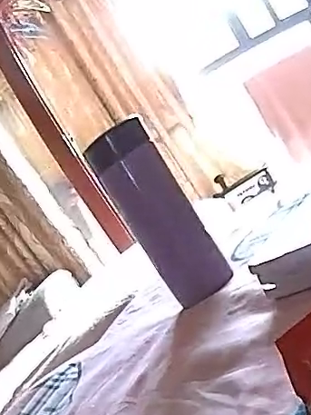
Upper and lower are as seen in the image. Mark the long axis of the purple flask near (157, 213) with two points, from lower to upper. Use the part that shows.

(209, 297) and (109, 129)

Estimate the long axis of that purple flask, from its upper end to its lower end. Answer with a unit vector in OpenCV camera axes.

(0.54, 0.84, -0.01)

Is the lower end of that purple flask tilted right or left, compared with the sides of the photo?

Right

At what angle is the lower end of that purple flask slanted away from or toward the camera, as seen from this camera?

0°

